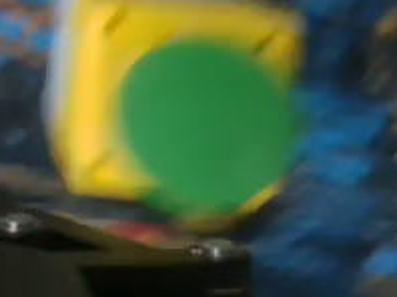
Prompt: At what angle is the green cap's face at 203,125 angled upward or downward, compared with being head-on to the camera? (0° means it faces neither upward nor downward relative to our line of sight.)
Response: downward by 19 degrees

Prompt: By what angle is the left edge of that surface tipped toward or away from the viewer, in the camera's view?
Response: toward the viewer by 17 degrees

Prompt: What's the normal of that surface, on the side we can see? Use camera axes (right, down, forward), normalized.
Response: [0.27, 0.34, -0.90]

